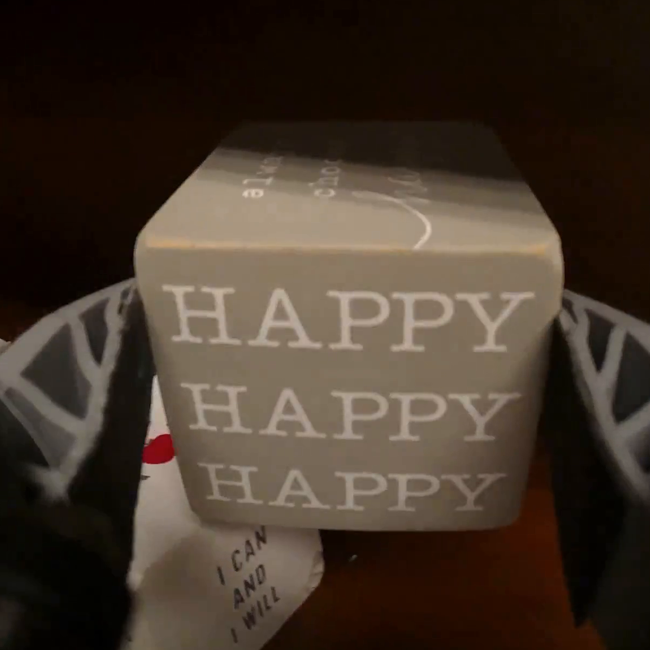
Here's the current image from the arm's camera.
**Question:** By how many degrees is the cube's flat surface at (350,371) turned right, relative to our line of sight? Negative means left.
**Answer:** -1

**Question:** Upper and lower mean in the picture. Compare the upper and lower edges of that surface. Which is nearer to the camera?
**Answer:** upper

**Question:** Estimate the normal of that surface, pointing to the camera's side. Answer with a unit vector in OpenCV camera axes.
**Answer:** [-0.06, 0.58, -0.81]

